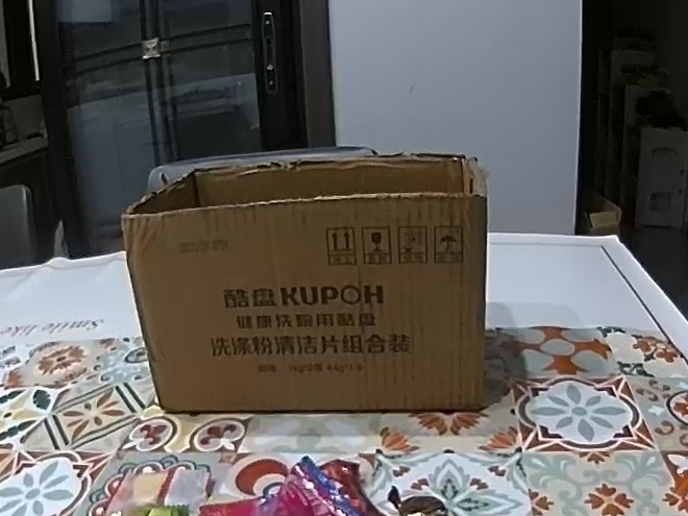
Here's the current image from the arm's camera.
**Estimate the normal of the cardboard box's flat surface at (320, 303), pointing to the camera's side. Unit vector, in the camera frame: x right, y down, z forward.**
(-0.13, 0.34, -0.93)

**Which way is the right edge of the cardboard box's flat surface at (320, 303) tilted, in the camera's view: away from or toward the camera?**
toward

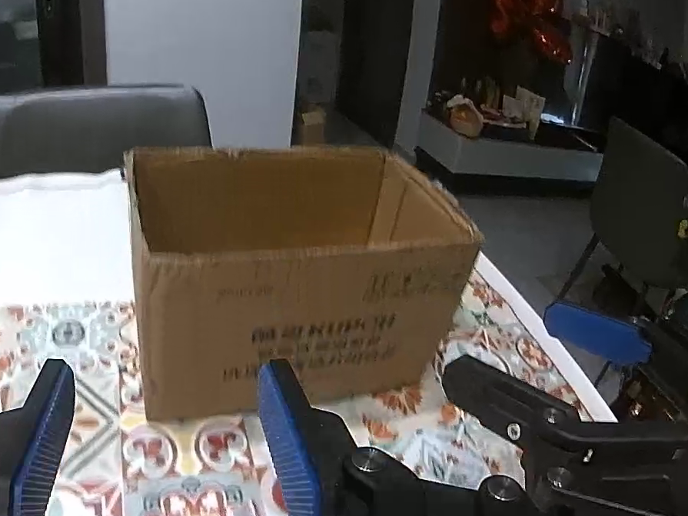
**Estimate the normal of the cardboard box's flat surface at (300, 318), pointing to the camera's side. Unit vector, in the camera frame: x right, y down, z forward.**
(0.38, 0.60, -0.71)

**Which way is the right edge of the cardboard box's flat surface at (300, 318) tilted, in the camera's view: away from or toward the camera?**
away

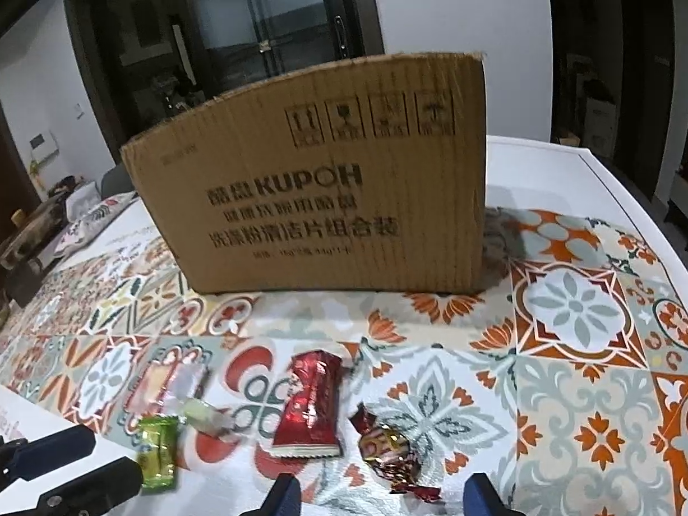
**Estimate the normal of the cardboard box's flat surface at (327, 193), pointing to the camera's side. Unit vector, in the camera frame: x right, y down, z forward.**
(-0.26, 0.60, -0.75)

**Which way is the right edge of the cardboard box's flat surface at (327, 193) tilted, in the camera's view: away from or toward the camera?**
toward

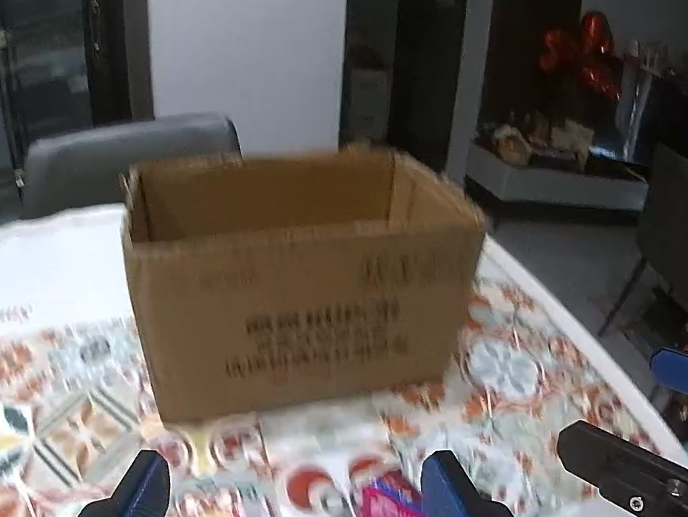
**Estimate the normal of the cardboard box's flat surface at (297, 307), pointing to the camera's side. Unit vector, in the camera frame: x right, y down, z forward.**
(0.31, 0.53, -0.79)

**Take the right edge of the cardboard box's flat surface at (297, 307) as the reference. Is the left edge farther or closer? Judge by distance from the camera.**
closer

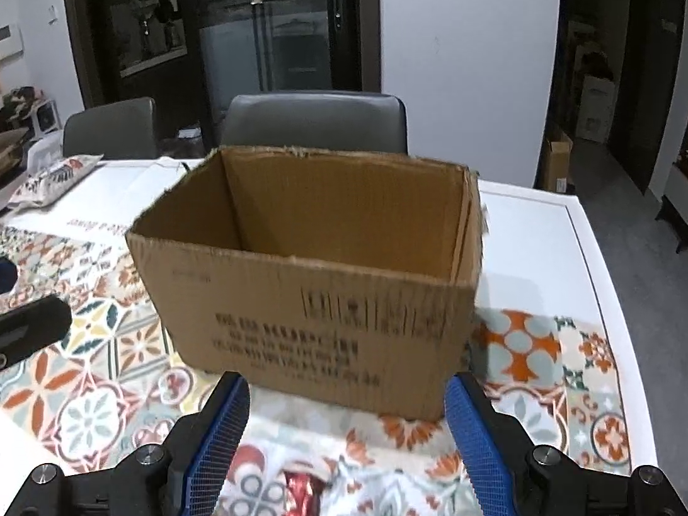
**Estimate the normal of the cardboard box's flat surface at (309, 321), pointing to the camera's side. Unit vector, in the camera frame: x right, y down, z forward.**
(-0.27, 0.62, -0.74)

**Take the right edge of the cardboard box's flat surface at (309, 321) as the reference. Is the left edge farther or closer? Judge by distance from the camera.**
farther

